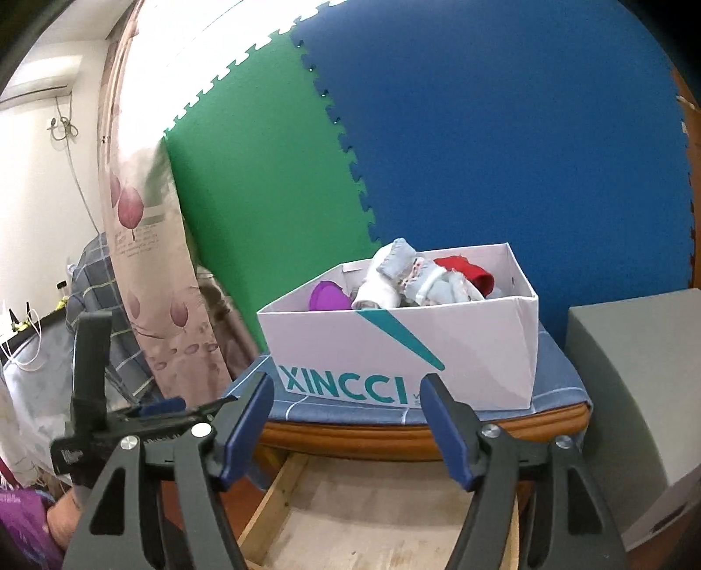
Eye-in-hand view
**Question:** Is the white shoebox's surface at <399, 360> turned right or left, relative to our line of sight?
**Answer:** Left

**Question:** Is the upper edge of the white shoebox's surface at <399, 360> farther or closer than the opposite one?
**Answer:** Closer

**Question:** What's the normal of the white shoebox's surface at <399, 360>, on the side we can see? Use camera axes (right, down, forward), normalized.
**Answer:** x=-0.42, y=0.34, z=-0.84

